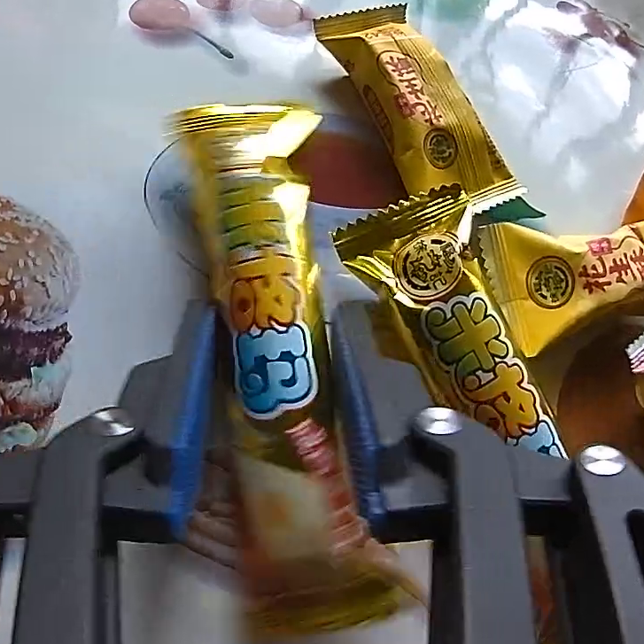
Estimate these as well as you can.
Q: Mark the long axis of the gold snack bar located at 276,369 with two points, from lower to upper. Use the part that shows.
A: 318,632 and 236,101
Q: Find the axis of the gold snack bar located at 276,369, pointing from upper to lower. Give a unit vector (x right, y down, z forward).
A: [0.18, 0.97, -0.19]
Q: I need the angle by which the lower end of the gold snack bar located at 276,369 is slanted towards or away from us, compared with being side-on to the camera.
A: 8 degrees towards
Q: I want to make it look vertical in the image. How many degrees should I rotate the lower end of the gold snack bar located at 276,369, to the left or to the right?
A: turn it 9 degrees left
